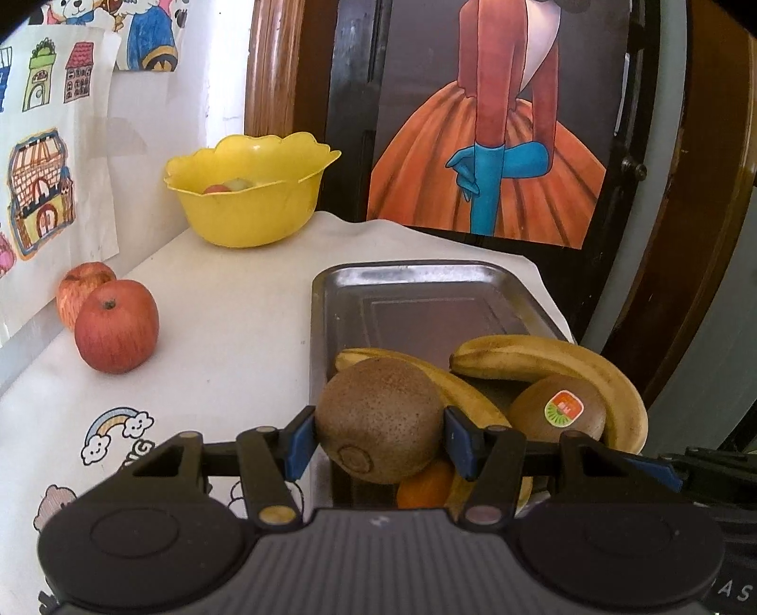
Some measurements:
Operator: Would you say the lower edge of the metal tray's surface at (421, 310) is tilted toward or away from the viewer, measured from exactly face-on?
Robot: Toward.
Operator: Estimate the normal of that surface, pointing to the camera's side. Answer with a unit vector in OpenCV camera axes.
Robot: [0.05, -0.82, -0.57]
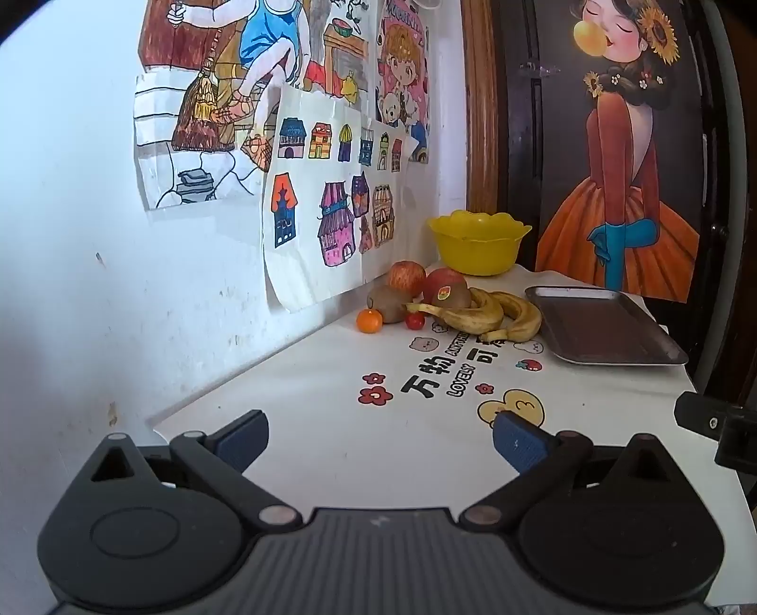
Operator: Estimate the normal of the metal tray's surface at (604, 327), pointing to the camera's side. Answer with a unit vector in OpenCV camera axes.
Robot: [-0.08, -0.94, -0.34]
